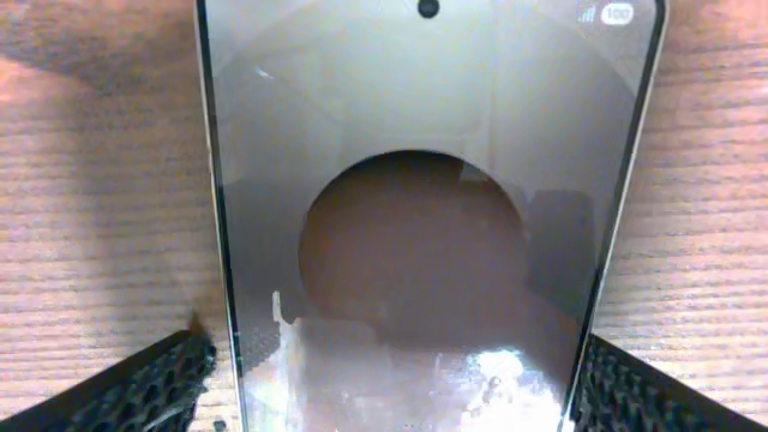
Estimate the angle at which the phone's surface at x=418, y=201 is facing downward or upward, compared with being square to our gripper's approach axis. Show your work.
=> Normal (right, down, forward): (-0.01, 0.31, -0.95)
Fingers: (0.01, -0.44, 0.90)
Result: 8 deg up.
